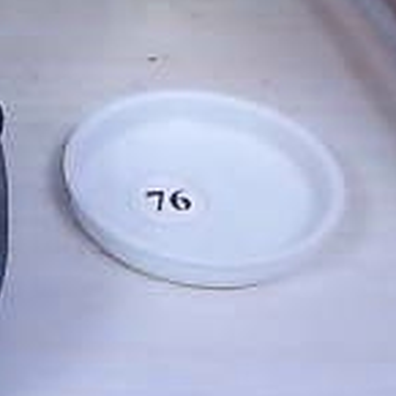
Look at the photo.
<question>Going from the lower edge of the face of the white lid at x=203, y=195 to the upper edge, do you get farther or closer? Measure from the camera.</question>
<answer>Farther.</answer>
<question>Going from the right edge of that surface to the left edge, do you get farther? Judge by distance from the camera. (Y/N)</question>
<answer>N</answer>
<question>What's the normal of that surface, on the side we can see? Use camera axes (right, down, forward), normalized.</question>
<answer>(0.15, -0.73, -0.67)</answer>
